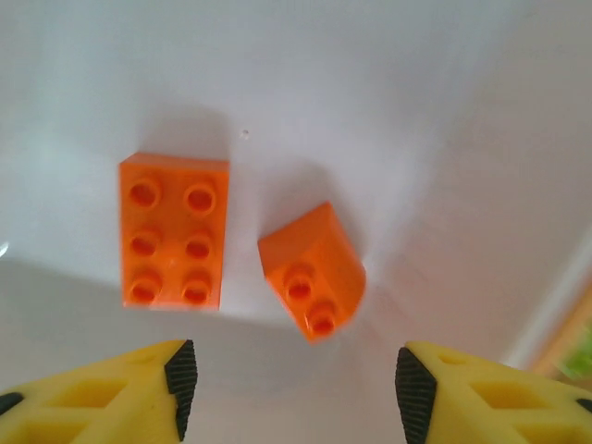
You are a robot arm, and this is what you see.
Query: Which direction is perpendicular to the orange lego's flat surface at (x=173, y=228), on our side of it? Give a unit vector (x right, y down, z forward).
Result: [0.19, 0.35, -0.92]
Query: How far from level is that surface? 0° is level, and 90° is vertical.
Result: 1°
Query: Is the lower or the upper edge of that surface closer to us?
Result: the upper edge
